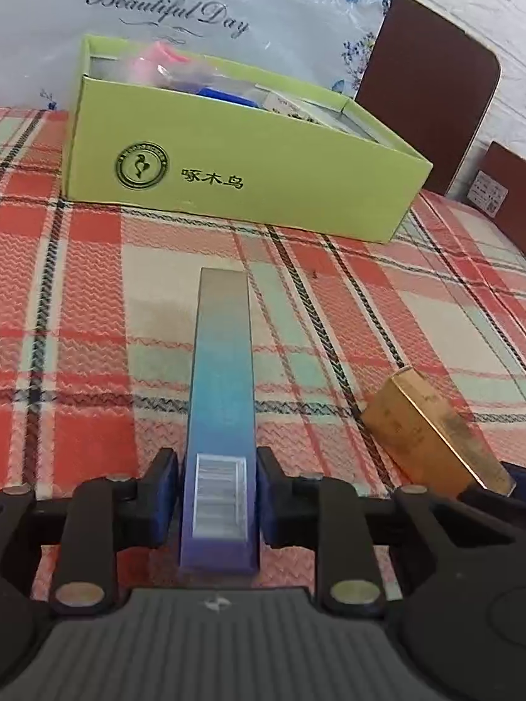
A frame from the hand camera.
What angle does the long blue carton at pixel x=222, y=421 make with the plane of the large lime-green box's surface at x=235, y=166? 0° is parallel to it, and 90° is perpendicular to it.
73°
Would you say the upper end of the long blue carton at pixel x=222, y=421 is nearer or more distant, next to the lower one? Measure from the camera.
more distant
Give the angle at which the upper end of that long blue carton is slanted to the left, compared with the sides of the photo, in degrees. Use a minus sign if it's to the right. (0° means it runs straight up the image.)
-1
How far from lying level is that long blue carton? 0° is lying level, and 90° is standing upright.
2°
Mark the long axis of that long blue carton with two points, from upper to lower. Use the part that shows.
x=225, y=268 and x=219, y=572
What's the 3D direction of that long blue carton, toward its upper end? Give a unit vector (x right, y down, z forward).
[-0.05, -0.67, 0.74]
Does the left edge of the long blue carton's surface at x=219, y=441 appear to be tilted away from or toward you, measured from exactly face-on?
toward
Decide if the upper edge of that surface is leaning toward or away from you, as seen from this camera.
away
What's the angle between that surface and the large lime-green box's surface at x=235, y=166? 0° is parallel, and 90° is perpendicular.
84°
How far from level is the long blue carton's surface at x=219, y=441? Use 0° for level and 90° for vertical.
10°
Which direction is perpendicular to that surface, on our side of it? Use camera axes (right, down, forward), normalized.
[0.17, -0.74, -0.65]
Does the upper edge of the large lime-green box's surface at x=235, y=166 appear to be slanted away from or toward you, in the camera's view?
toward
